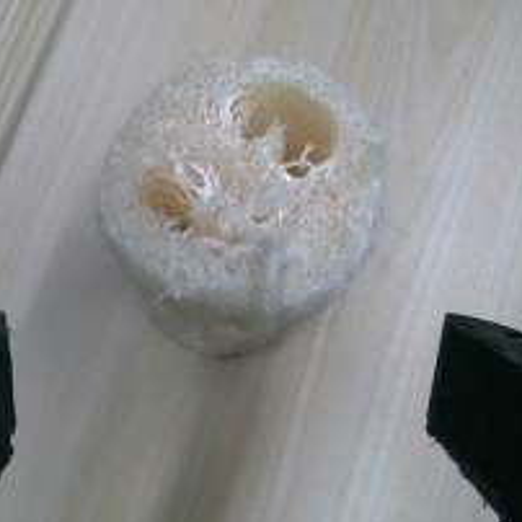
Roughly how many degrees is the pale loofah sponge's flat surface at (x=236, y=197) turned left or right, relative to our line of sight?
3 deg left

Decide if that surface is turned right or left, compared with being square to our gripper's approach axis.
Left

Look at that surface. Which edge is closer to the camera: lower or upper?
Lower

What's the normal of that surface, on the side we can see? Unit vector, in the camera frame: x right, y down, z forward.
(0.01, -0.47, -0.89)

